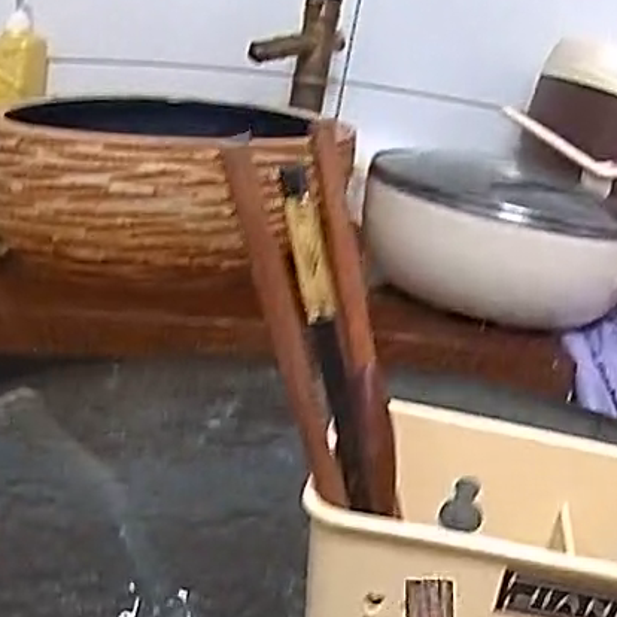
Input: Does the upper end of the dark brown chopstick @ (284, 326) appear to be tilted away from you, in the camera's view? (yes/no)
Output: no
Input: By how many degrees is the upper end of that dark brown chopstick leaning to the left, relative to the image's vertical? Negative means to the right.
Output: 16
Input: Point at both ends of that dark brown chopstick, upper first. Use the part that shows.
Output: (234, 141) and (337, 511)
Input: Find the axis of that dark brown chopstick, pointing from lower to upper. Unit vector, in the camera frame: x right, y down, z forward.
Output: x=-0.25, y=-0.93, z=-0.26
